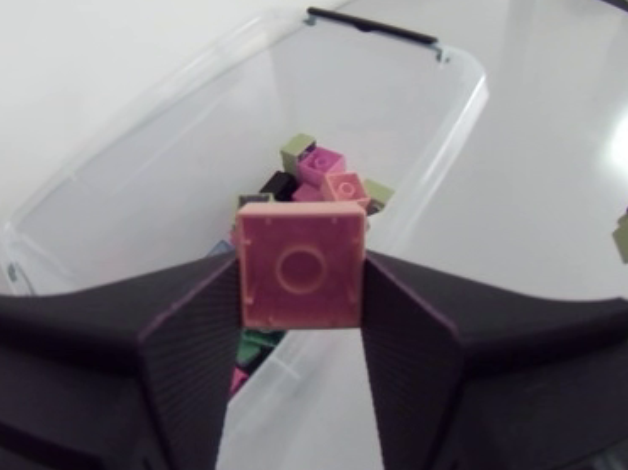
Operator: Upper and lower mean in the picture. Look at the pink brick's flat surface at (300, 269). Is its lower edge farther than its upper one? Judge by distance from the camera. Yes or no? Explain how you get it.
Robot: Normal (right, down, forward): x=0.01, y=0.20, z=-0.98
Result: Yes.
